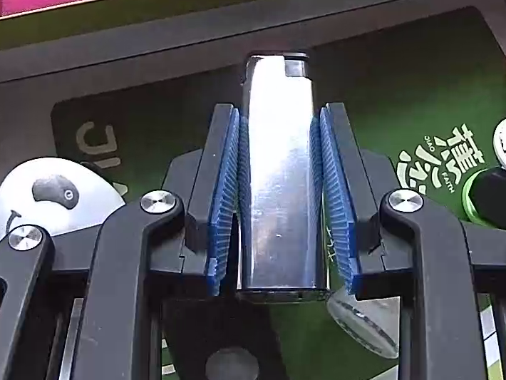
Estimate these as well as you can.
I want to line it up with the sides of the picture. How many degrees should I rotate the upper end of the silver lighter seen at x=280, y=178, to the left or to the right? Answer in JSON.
{"turn": "right", "degrees": 1}
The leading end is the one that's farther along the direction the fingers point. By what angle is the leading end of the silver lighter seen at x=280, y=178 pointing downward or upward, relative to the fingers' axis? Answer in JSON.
{"direction": "up", "degrees": 28}
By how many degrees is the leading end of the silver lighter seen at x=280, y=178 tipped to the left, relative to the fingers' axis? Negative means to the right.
1
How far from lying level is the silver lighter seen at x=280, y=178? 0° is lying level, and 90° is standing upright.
9°
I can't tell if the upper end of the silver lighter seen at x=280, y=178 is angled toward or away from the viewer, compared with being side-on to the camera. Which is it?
Away
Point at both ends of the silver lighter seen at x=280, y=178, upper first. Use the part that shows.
x=277, y=54 and x=282, y=301
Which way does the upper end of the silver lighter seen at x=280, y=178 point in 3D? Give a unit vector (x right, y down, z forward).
(0.01, -0.93, 0.38)
